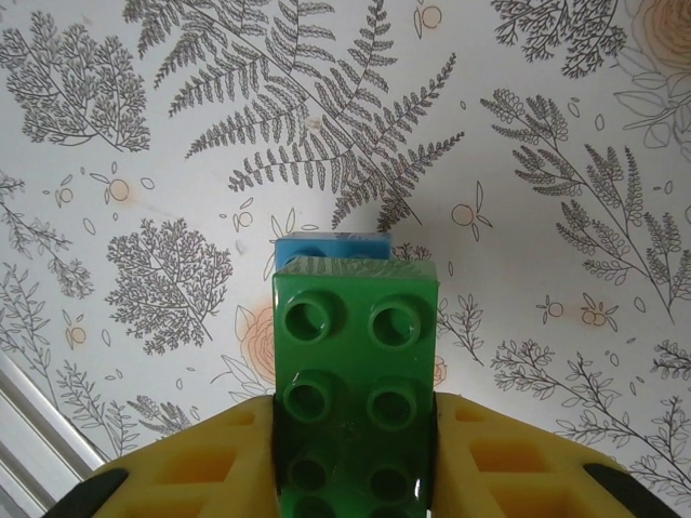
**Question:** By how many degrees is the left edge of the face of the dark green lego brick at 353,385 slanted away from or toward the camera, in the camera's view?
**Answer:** 7° away

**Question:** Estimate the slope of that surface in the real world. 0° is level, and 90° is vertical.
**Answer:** 1°

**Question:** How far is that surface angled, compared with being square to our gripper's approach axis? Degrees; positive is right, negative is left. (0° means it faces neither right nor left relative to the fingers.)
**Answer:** -8

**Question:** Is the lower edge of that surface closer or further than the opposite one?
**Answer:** Further

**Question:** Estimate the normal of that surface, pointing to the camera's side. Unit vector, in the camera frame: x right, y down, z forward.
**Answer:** (-0.13, 0.16, -0.98)

